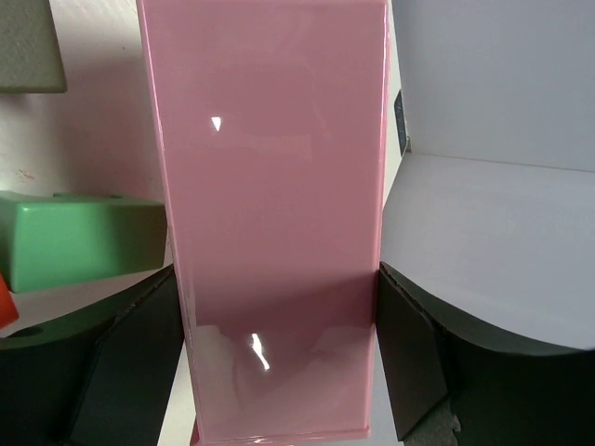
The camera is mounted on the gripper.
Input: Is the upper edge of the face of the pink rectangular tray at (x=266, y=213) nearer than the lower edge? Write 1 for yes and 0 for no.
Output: 1
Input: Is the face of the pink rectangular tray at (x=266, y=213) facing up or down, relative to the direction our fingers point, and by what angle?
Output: 31 degrees up
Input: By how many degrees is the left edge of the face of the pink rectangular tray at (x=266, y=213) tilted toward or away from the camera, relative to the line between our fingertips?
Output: 6 degrees toward the camera
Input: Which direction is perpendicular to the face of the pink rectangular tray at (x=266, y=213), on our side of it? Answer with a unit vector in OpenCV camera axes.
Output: [0.09, 0.33, -0.94]
